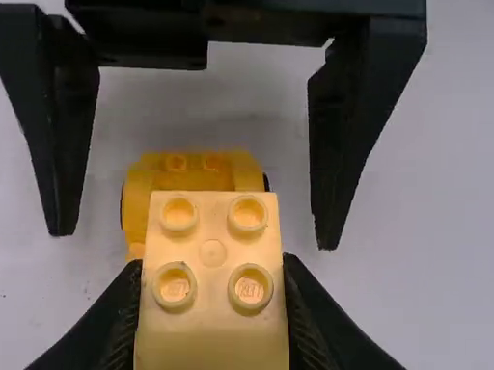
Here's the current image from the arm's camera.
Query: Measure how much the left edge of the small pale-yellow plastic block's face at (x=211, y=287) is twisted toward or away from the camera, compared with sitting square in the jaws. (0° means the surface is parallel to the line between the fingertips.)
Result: 1 degree toward the camera
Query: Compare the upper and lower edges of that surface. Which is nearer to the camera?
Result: The lower edge
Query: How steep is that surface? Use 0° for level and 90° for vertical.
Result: 3 degrees
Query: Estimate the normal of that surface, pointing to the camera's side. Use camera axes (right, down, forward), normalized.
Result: [0.09, -0.40, -0.91]
